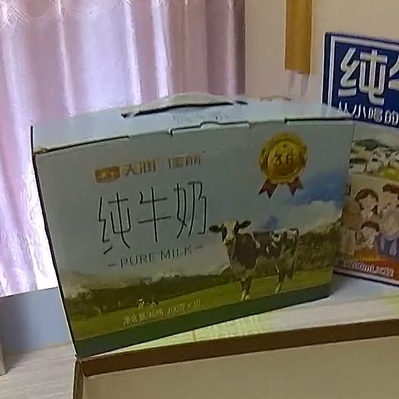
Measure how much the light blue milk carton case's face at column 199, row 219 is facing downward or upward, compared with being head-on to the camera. 24 deg down
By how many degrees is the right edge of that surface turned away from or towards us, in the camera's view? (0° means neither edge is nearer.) 21 deg away
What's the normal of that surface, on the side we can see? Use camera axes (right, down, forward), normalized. x=0.33, y=0.34, z=-0.88
